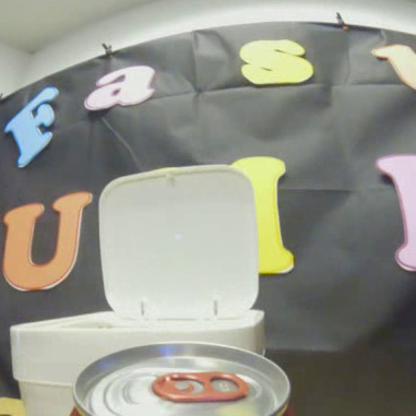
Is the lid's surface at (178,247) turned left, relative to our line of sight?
yes
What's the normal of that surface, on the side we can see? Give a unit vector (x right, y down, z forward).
[-0.22, -0.19, -0.96]
